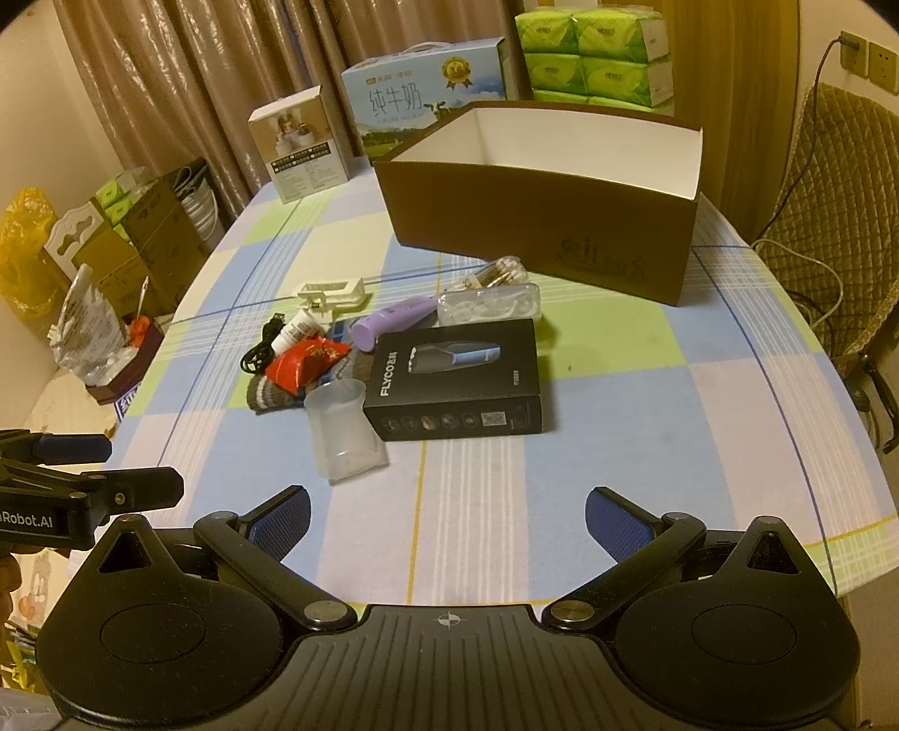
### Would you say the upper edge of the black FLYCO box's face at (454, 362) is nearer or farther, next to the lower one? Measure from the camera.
farther

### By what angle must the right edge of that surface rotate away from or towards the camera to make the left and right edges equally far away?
turn it away from the camera by 14°

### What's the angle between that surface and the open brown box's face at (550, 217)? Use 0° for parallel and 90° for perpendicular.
88°

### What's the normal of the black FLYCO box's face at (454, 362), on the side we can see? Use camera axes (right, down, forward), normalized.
[-0.19, -0.66, -0.72]

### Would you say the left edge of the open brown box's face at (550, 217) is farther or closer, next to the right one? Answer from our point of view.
farther

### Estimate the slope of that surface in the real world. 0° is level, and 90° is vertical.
88°

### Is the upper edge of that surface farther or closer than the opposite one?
closer

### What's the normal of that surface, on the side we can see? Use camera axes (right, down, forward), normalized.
[-0.50, 0.72, -0.47]

